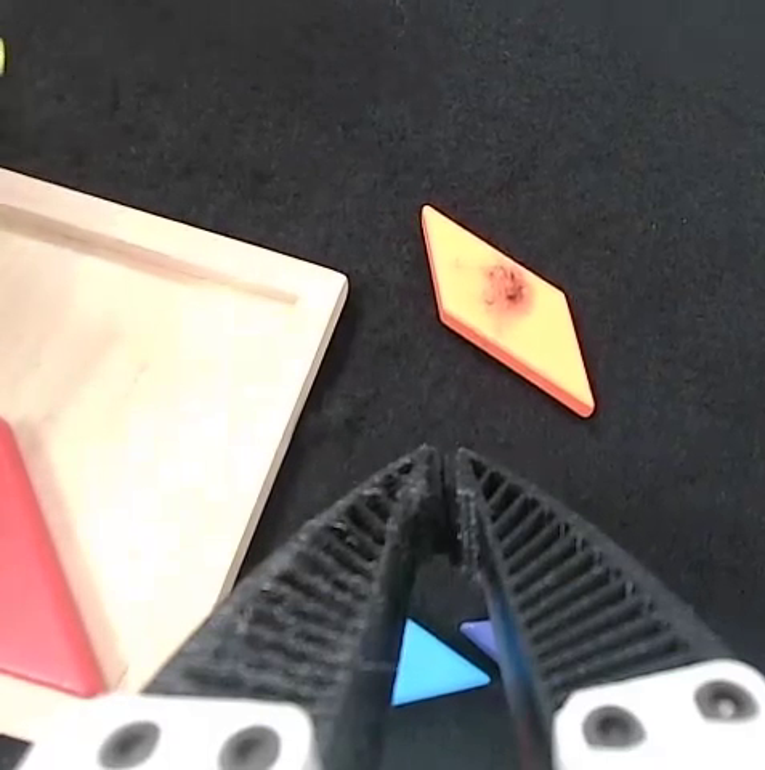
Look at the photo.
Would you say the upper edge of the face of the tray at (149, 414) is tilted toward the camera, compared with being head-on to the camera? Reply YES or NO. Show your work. Normal (right, down, forward): [-0.01, -0.39, -0.92]
Result: NO
